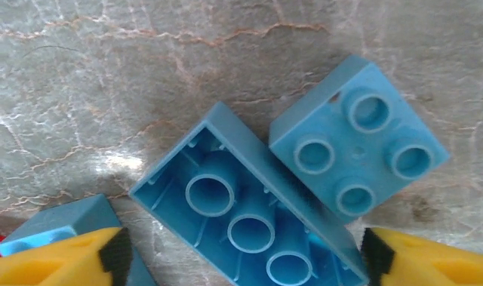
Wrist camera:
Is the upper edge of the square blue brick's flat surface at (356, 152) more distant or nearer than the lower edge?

nearer

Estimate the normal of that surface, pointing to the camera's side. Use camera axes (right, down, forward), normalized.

[-0.14, 0.37, -0.92]

